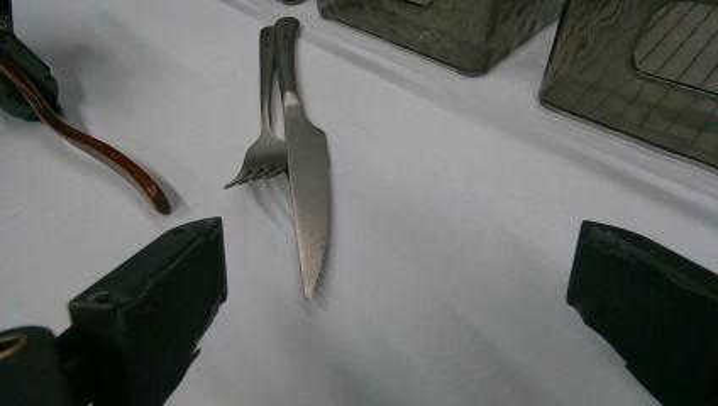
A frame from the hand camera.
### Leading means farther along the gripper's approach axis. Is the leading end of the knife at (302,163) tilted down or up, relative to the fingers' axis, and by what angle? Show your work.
Ends: upper (279,18); lower (324,296)
Axis, lower to upper (right, down, forward): x=-0.21, y=-0.75, z=0.63
Fingers: x=-0.01, y=-0.31, z=0.95
Result: 32 deg up

